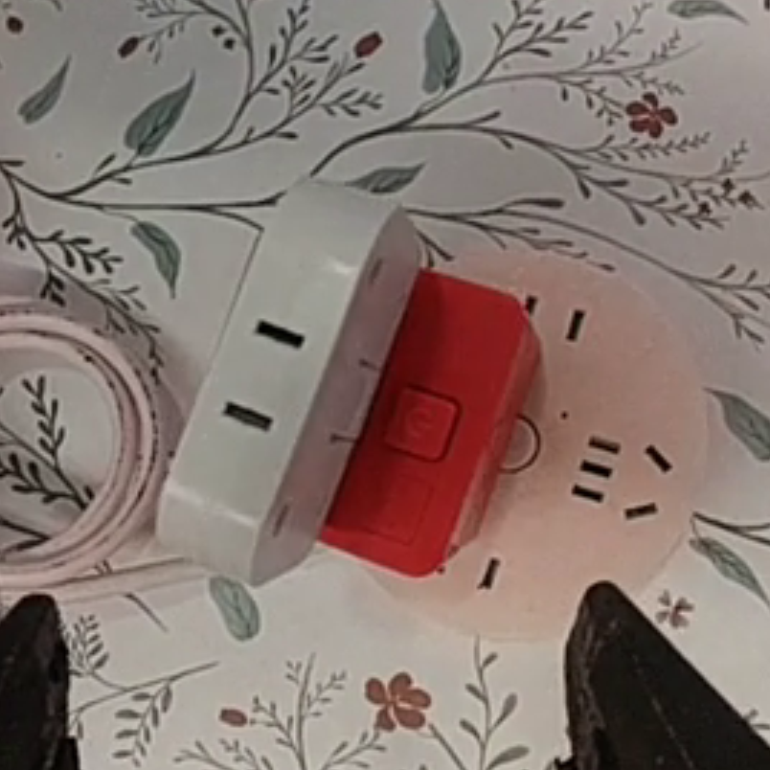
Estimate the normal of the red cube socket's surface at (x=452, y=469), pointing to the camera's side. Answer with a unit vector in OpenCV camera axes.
(-0.14, -0.03, -0.99)
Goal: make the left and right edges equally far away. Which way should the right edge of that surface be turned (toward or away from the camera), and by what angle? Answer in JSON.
{"turn": "away", "degrees": 4}
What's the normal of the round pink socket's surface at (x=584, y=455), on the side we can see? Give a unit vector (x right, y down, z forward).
(-0.18, -0.05, -0.98)
